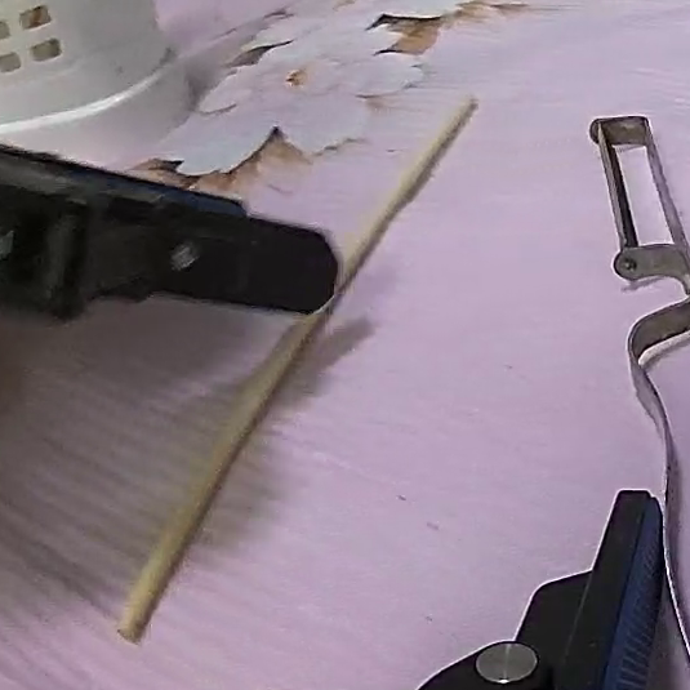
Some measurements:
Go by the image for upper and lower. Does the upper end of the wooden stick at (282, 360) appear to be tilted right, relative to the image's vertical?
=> Yes
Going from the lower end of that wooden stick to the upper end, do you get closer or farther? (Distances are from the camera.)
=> Farther
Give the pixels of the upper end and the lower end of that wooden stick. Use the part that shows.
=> (477, 102) and (125, 637)
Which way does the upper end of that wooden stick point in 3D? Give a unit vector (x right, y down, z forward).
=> [0.47, -0.70, 0.54]
